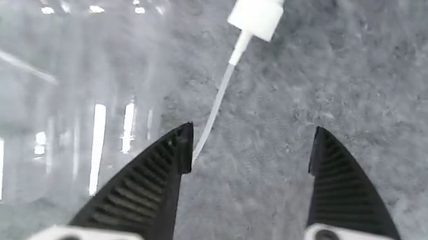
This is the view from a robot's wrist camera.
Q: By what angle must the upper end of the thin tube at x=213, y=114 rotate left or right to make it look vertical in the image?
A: Turn it 21° left
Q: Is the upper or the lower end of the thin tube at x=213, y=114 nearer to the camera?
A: Upper
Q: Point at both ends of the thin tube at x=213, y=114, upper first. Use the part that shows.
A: x=232, y=64 and x=193, y=165
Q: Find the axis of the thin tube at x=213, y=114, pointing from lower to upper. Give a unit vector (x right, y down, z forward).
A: [0.34, -0.88, -0.32]
